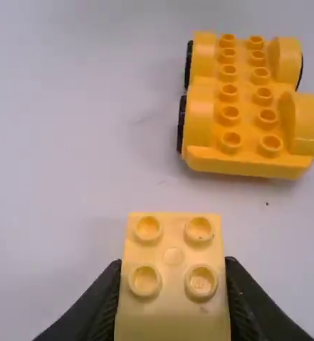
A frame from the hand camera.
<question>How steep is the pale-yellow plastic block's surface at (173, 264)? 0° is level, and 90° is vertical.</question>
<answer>3°.</answer>
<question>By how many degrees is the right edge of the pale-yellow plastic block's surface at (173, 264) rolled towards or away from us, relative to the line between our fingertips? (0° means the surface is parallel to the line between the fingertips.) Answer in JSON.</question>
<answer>{"direction": "none", "degrees": 0}</answer>
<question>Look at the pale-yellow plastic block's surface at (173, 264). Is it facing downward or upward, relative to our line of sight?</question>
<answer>Up.</answer>
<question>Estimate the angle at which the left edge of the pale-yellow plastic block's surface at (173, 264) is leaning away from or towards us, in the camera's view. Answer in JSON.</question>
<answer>{"direction": "none", "degrees": 0}</answer>
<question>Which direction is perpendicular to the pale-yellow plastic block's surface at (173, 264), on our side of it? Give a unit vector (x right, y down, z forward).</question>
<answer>(-0.05, -0.55, -0.83)</answer>
